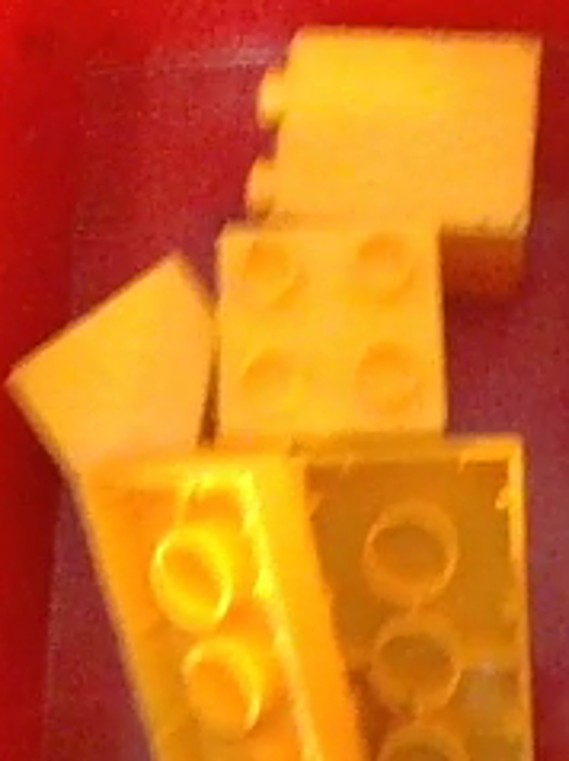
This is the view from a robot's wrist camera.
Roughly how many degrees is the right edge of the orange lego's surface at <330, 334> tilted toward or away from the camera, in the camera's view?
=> 6° toward the camera.
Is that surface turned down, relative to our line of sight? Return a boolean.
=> False
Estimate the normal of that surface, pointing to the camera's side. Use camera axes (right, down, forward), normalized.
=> x=-0.13, y=-0.25, z=-0.96
